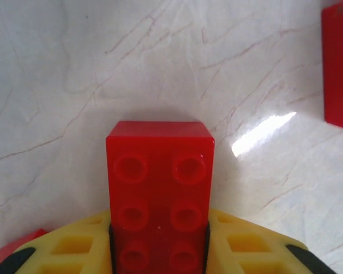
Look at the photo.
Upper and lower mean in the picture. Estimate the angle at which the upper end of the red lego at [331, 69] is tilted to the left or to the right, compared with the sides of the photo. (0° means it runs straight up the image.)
Left by 4°
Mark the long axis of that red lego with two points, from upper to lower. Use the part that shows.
[327, 7] and [335, 127]
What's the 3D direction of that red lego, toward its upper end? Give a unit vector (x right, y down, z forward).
x=-0.23, y=-0.95, z=-0.23
